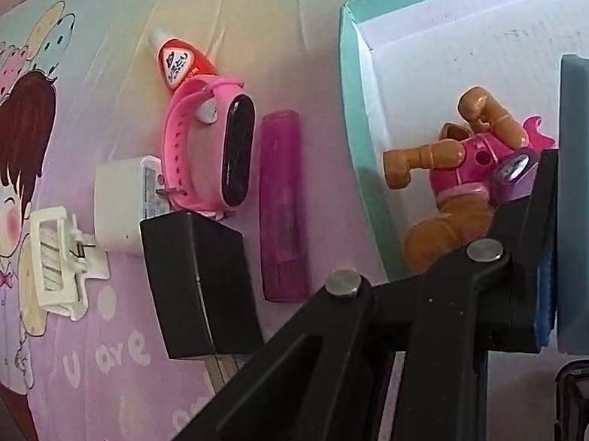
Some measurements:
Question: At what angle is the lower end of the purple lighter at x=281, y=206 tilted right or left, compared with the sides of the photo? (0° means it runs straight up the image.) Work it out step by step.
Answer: Ends: lower x=288, y=302; upper x=283, y=109
Result: 2 degrees right

